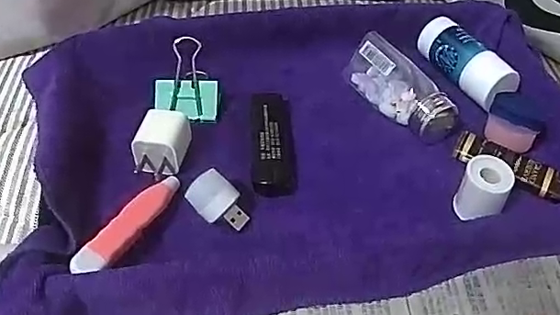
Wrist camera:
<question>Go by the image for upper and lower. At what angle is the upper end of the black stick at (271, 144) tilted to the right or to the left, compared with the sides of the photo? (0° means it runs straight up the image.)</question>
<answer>to the left by 3°</answer>
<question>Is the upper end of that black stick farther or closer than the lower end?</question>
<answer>farther</answer>
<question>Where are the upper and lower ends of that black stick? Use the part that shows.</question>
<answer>(269, 93) and (274, 196)</answer>
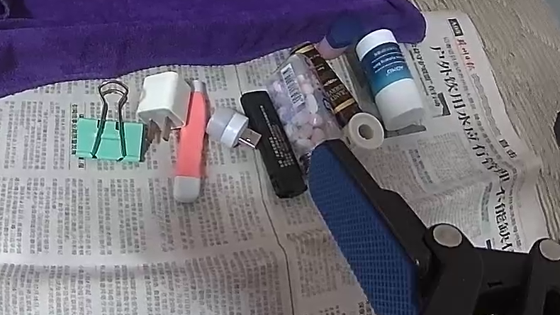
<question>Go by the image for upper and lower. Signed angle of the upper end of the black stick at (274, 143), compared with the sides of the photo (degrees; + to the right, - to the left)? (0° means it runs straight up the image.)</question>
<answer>-21</answer>
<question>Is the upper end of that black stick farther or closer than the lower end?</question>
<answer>farther</answer>
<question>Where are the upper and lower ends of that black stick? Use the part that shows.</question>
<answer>(252, 89) and (294, 197)</answer>
